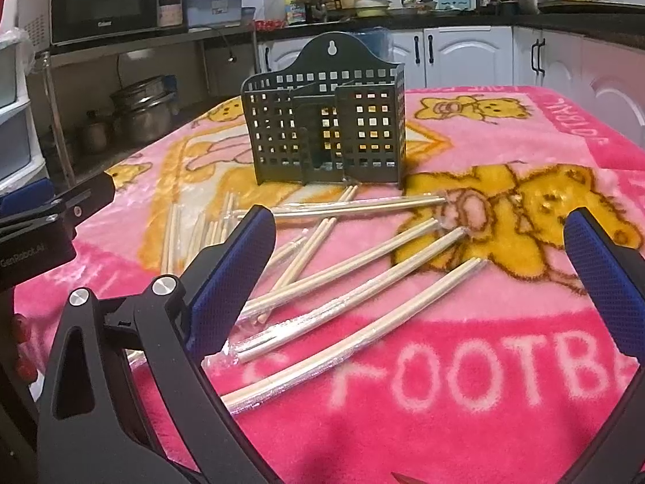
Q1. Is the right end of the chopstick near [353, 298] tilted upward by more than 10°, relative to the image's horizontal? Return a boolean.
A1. true

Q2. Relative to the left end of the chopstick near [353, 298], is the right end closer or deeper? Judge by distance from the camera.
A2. deeper

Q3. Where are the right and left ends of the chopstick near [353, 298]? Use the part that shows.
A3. [466, 229] and [236, 354]

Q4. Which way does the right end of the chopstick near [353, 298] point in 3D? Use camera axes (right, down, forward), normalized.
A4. [0.86, -0.40, 0.33]

